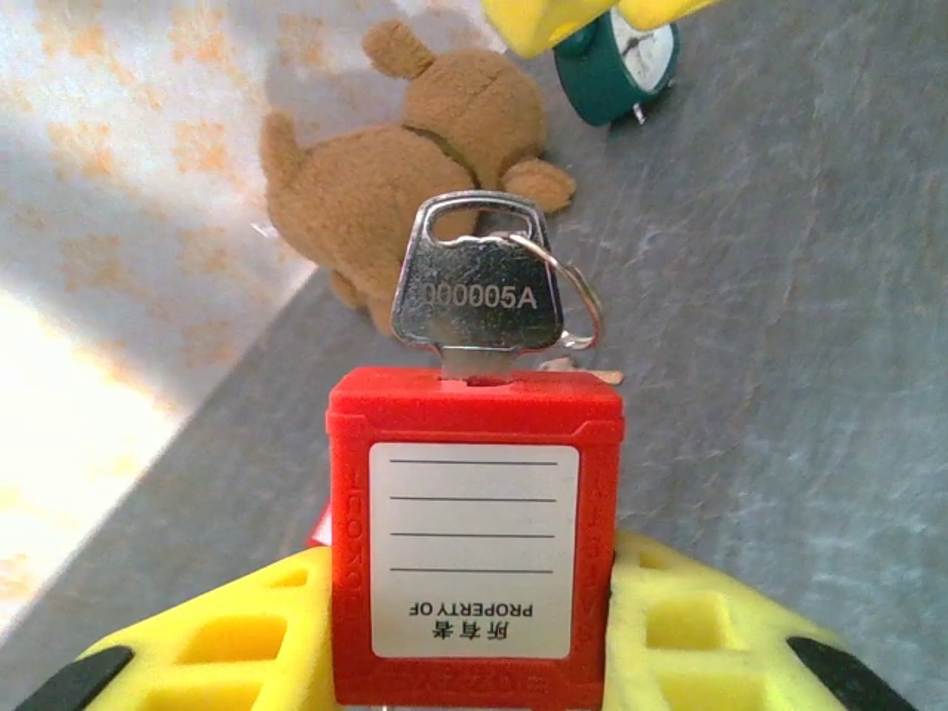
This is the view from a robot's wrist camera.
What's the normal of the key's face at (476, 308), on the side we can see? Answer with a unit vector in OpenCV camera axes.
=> x=-0.08, y=0.06, z=-1.00
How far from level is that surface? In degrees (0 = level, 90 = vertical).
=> 51°
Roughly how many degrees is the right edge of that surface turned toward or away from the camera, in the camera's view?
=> 4° toward
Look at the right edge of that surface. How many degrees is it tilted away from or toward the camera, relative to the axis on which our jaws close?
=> 4° toward
